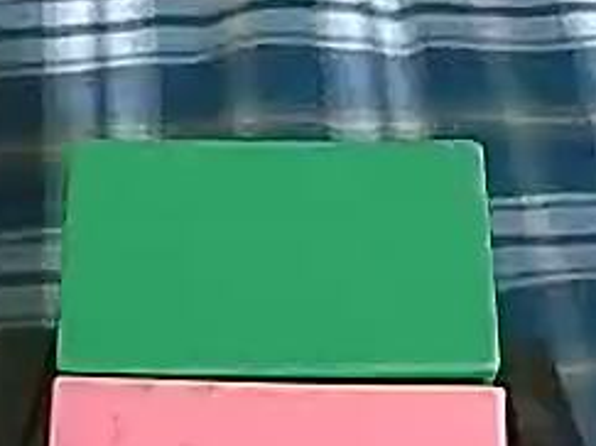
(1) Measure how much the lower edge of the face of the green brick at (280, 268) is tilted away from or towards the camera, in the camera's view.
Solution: 25° towards
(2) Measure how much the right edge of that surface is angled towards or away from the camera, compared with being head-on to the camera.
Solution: 1° away
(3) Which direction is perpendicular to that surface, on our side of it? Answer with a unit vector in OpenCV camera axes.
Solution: x=0.03, y=-0.45, z=-0.89
